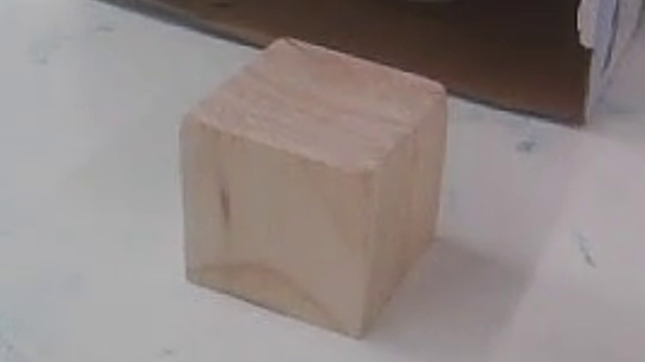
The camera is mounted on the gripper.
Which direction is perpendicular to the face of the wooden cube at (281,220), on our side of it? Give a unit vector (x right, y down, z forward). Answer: (-0.45, 0.48, -0.76)
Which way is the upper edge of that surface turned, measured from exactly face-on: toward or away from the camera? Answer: Toward.
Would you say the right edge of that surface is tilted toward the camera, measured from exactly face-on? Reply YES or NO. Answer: YES
